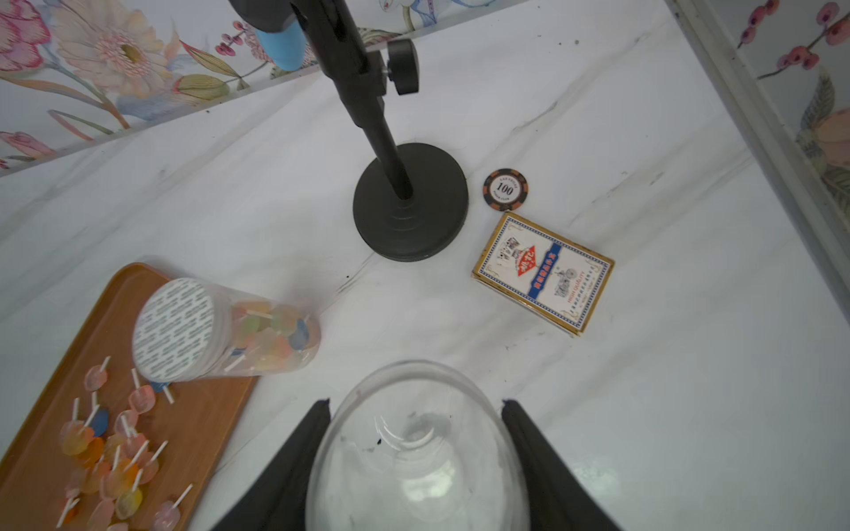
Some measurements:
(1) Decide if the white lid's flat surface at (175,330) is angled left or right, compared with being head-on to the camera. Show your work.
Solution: Normal (right, down, forward): [-0.17, -0.27, -0.95]
Result: left
